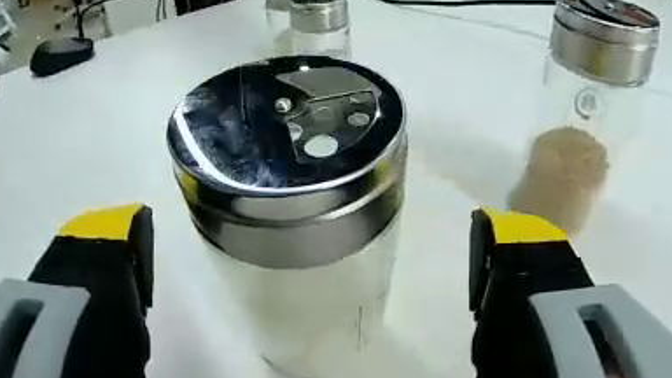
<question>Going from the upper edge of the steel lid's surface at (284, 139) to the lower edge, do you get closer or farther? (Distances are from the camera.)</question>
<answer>closer</answer>
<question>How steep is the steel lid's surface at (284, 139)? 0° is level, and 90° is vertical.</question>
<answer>6 degrees</answer>
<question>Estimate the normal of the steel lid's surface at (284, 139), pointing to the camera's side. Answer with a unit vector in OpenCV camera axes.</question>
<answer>[-0.04, -0.61, -0.79]</answer>
